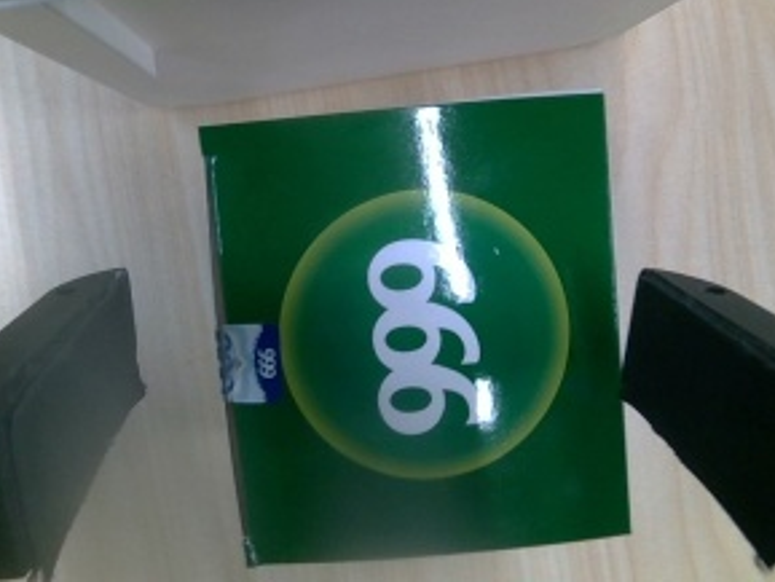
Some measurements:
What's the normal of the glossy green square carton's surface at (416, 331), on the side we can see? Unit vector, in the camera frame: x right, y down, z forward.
[0.09, 0.11, -0.99]
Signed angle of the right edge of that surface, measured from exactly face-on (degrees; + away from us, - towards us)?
8
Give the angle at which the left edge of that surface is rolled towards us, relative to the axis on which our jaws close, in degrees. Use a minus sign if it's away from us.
-1
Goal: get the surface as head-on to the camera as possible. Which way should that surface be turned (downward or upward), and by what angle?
turn it 10 degrees upward
